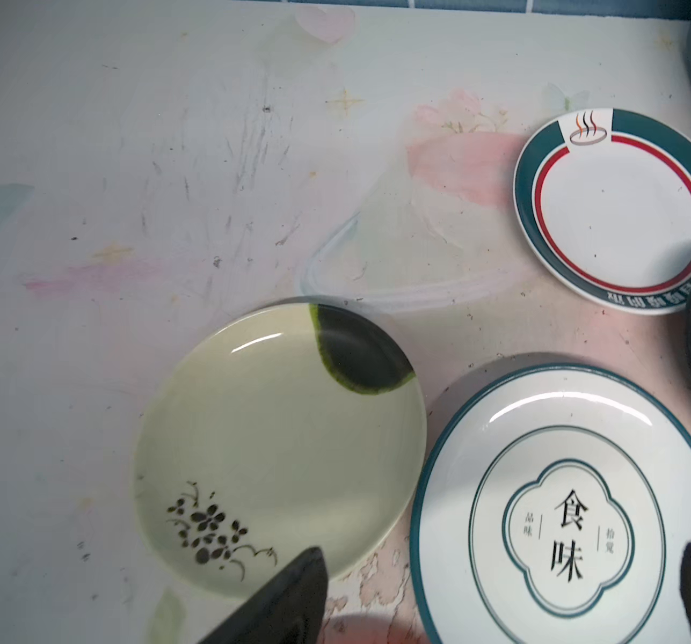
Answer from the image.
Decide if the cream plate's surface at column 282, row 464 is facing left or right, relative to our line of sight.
left
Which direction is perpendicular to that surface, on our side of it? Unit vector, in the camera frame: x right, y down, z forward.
[-0.23, -0.41, -0.88]
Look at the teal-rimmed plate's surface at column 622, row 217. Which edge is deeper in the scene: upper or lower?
the upper edge
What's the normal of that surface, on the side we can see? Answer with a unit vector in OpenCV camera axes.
[-0.26, -0.41, -0.88]
